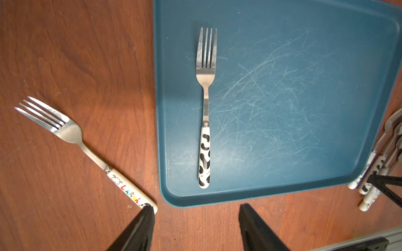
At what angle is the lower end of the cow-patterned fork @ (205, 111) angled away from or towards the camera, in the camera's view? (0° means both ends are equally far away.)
away from the camera by 7 degrees
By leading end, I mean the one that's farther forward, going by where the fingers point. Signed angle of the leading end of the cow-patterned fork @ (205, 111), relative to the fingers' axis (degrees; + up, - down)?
74
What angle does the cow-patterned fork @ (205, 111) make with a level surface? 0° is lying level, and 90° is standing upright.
5 degrees
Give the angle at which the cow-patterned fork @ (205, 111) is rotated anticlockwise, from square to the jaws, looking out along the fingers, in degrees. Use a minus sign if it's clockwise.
-1
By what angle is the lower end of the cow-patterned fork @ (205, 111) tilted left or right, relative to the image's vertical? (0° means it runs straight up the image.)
left by 1 degree
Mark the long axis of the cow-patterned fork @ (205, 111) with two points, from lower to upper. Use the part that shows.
(203, 188) and (207, 27)
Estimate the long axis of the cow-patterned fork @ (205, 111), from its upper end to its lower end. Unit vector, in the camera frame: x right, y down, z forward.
(-0.01, 0.98, 0.18)
